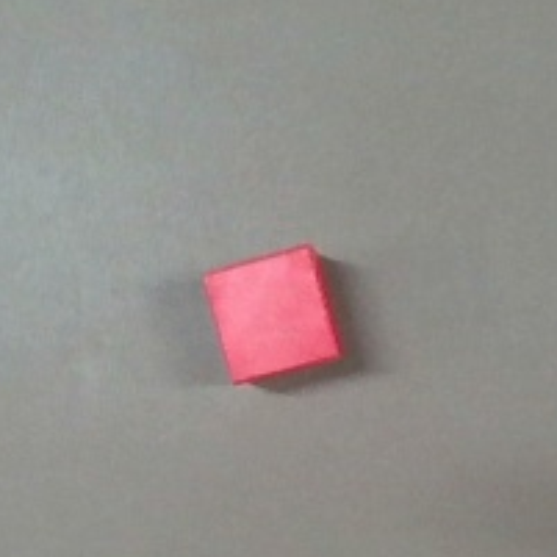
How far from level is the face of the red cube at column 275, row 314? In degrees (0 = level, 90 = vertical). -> 0 degrees
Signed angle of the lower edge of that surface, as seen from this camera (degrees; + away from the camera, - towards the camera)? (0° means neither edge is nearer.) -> -3
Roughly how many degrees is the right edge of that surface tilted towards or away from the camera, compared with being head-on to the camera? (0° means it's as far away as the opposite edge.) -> towards by 7 degrees
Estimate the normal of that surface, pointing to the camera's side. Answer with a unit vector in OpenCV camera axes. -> [-0.13, -0.09, -0.99]
